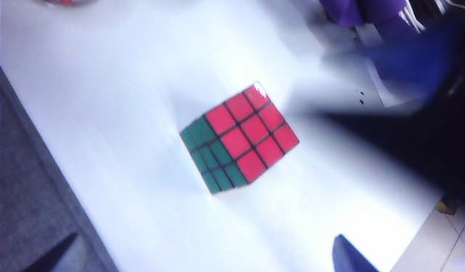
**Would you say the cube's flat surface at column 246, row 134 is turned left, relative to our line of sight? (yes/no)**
No.

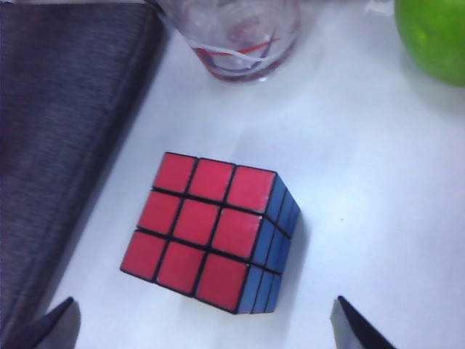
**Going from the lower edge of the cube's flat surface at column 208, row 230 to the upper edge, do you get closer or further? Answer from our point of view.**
Further.

